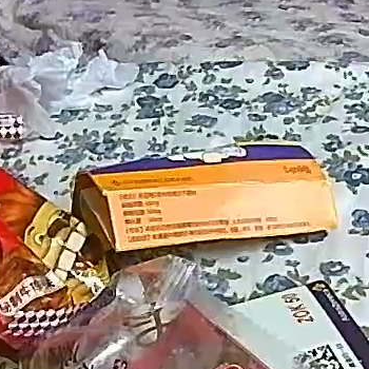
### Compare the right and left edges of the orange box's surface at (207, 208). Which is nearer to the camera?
left

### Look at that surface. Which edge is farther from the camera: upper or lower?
upper

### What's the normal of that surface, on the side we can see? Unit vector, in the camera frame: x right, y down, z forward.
[0.47, -0.37, -0.80]

